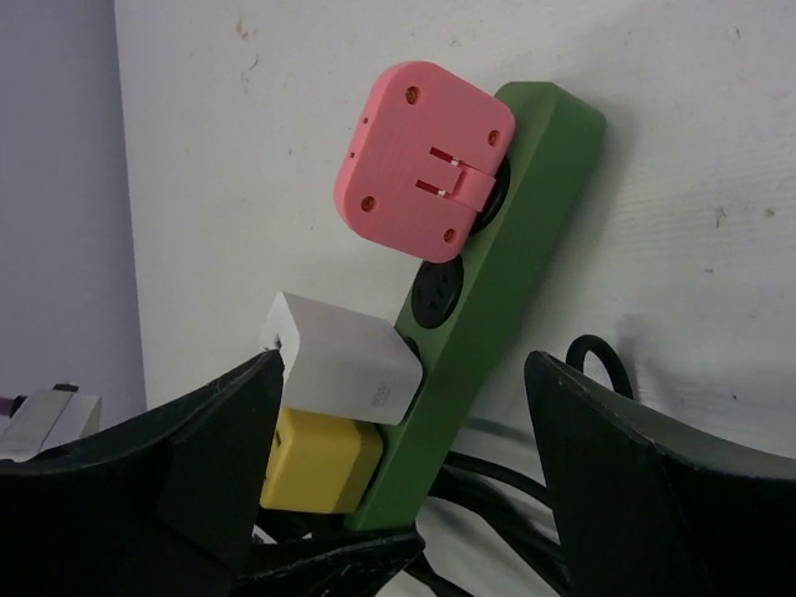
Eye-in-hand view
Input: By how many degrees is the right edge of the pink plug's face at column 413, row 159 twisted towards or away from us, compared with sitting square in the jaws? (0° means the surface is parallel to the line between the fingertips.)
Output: 19 deg away from us
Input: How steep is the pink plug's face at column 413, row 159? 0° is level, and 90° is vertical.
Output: 65 deg
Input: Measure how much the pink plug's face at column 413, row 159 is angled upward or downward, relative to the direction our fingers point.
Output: 23 deg upward
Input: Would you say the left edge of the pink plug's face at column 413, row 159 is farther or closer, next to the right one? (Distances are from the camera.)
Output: closer
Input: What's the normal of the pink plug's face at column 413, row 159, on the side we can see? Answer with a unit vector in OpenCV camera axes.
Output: (0.31, 0.41, -0.86)
